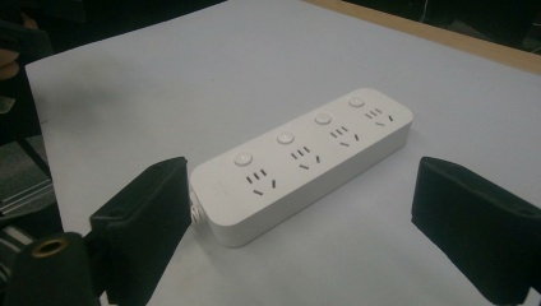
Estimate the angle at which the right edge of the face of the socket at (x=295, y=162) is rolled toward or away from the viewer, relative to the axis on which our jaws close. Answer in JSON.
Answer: {"direction": "toward", "degrees": 5}
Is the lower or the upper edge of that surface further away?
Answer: the upper edge
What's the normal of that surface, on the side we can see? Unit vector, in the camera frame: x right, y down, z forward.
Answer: (-0.07, -0.70, -0.71)
